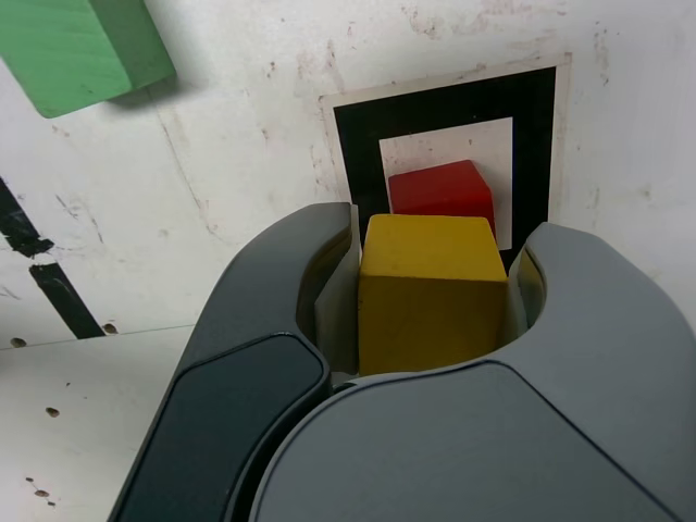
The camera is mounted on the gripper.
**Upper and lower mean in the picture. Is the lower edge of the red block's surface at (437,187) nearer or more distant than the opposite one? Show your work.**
Normal (right, down, forward): [-0.20, -0.83, -0.51]
Result: nearer

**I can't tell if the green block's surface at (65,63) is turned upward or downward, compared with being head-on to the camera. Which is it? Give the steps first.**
Normal (right, down, forward): [0.05, 0.54, -0.84]
Result: downward

